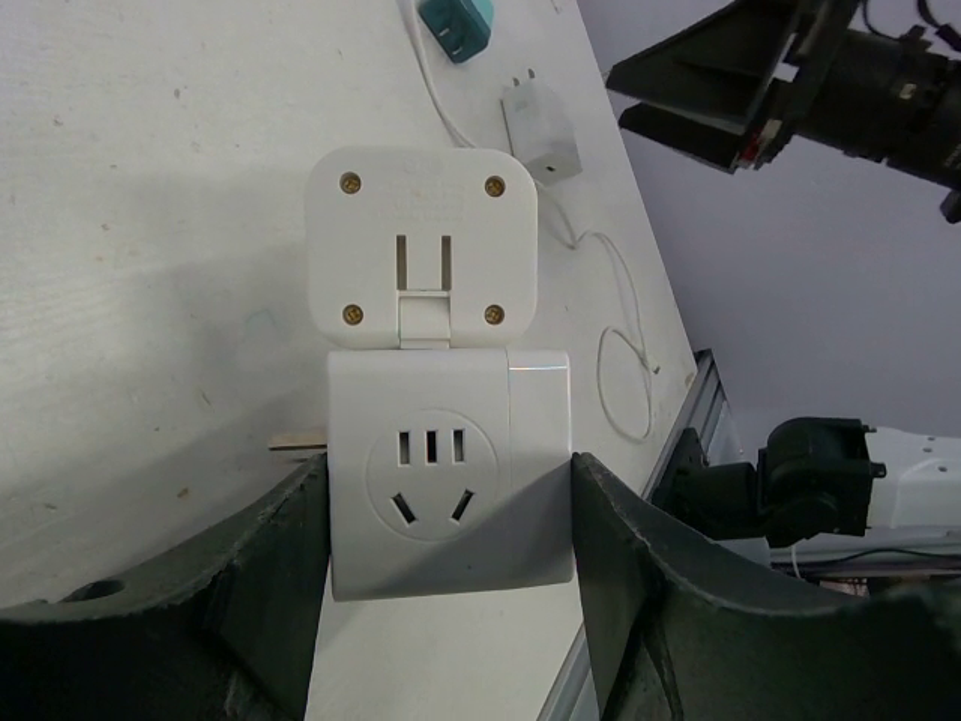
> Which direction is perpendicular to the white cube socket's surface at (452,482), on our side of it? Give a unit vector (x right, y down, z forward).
[0.15, -0.02, -0.99]
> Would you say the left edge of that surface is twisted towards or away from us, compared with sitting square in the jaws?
towards
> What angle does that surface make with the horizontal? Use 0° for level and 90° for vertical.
49°
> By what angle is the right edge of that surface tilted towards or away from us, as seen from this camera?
6° away
